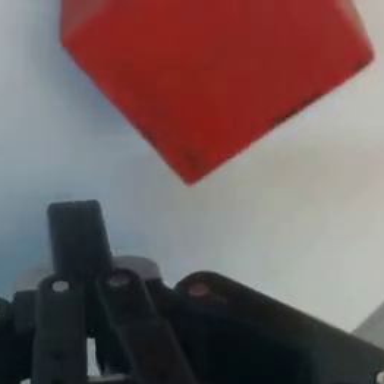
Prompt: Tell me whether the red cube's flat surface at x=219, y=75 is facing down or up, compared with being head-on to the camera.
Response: down

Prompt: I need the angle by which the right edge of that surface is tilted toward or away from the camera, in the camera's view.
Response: 4 degrees away from the camera

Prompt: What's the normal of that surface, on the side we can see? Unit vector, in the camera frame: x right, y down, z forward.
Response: (0.03, 0.64, -0.77)

